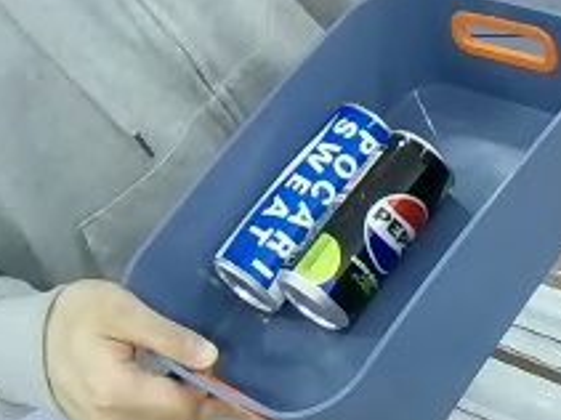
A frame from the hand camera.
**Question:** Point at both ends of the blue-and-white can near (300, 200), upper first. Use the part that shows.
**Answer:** (373, 113) and (230, 291)

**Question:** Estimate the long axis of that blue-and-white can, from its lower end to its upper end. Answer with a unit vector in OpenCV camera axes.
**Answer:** [0.60, -0.74, 0.31]

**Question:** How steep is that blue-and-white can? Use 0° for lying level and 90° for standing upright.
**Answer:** 3 degrees

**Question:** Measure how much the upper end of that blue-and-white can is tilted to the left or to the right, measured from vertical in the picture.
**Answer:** right by 39 degrees

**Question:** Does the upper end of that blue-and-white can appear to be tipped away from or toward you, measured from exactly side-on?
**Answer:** away

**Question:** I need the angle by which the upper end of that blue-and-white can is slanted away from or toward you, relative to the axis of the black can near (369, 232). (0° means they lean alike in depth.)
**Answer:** away by 3 degrees

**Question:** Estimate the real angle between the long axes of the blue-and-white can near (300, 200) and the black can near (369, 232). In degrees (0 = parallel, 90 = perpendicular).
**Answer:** 3 degrees

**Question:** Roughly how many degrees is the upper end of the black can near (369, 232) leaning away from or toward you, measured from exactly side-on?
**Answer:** away by 18 degrees

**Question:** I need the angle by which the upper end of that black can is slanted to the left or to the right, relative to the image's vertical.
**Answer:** right by 38 degrees

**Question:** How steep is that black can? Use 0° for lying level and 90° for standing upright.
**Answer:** 1 degree

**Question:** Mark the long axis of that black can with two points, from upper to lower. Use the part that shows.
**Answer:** (434, 150) and (306, 316)

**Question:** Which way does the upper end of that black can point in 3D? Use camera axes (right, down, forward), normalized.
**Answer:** [0.61, -0.75, 0.26]

